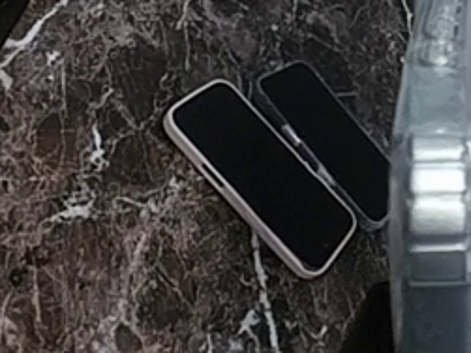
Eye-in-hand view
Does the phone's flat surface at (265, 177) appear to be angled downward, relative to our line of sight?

No

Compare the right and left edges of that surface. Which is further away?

Right

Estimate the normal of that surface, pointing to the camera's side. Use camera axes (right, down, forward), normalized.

[0.48, -0.47, -0.74]

